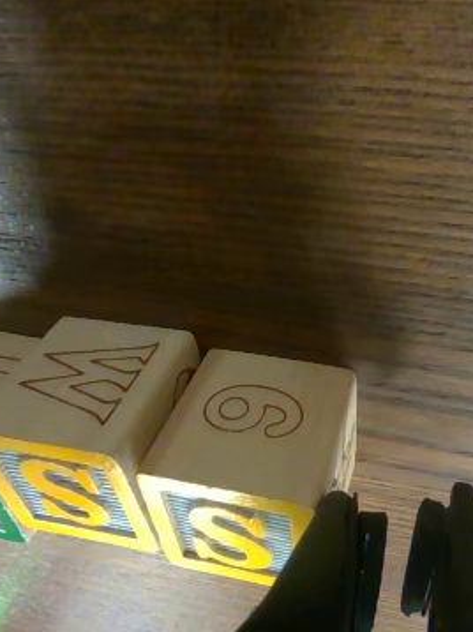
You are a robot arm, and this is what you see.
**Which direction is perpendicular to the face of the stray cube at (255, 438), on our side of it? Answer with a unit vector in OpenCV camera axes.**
[-0.11, -0.75, -0.66]

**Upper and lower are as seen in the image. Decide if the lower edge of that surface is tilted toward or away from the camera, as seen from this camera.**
Toward the camera

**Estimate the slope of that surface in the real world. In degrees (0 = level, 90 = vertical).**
88 degrees

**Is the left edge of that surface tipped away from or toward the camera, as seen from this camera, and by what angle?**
7 degrees away from the camera

